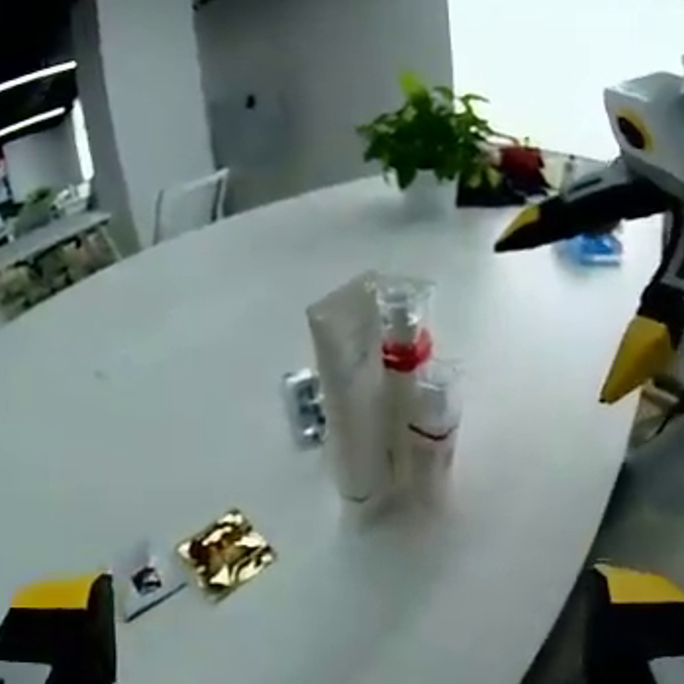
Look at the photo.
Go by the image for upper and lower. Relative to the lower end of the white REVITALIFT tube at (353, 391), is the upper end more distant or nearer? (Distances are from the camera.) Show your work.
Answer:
Ends: upper (341, 276); lower (363, 505)
Axis, lower to upper (right, down, forward): (-0.10, -0.88, -0.46)
Result: Nearer.
